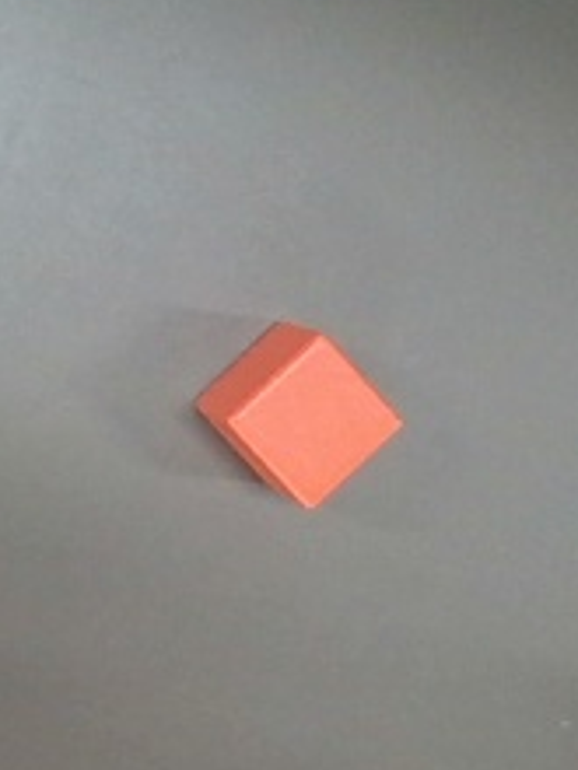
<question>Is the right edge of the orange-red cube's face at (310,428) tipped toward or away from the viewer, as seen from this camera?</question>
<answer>away</answer>
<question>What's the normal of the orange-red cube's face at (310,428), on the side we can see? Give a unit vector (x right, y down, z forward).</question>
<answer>[0.26, 0.12, -0.96]</answer>
